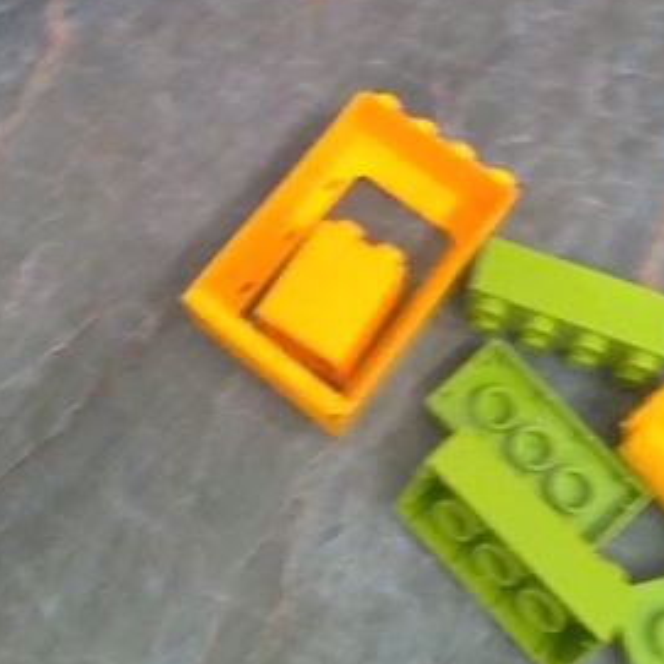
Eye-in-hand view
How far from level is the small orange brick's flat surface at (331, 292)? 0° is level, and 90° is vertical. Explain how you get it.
Normal (right, down, forward): x=-0.07, y=-0.27, z=-0.96
Up: x=-0.06, y=-0.28, z=-0.96
Result: 1 degree
